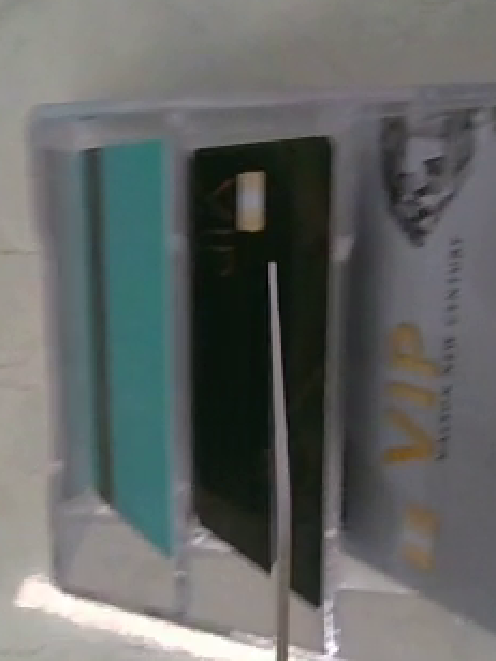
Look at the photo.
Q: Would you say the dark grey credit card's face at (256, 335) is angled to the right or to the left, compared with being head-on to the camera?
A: to the left
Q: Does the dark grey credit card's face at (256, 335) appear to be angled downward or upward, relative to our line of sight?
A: downward
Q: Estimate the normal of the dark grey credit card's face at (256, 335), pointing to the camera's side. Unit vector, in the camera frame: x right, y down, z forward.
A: [-0.64, 0.11, -0.76]
